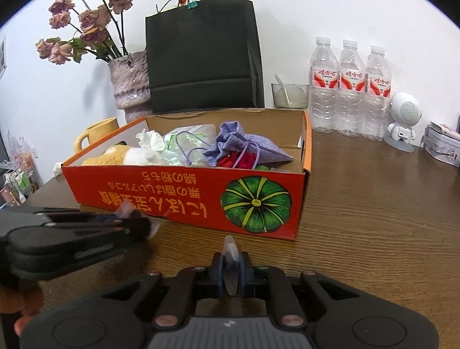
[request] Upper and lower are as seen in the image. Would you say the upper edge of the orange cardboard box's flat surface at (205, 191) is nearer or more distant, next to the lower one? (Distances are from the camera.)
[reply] nearer
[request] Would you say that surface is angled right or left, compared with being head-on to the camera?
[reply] left
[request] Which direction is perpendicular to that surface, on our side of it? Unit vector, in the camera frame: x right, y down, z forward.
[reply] (-0.30, 0.52, -0.80)
